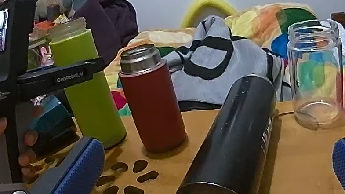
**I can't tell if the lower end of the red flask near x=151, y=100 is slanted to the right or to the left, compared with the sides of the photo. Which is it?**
right

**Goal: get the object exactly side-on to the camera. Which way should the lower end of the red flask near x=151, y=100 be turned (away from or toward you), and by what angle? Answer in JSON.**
{"turn": "toward", "degrees": 24}

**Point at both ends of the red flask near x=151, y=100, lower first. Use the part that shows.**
x=168, y=153 and x=136, y=46

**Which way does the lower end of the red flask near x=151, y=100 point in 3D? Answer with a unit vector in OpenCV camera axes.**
x=0.23, y=0.89, z=0.40

